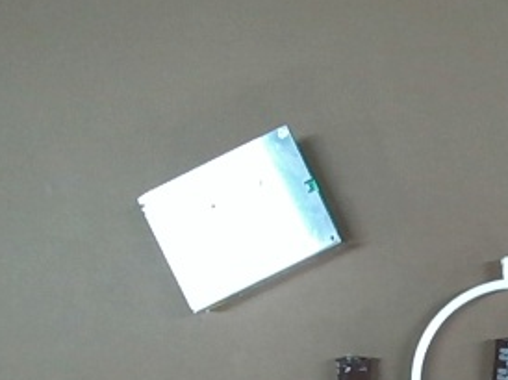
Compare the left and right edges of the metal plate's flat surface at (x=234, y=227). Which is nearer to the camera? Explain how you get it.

Normal (right, down, forward): x=-0.21, y=-0.11, z=-0.97
Result: The right edge.

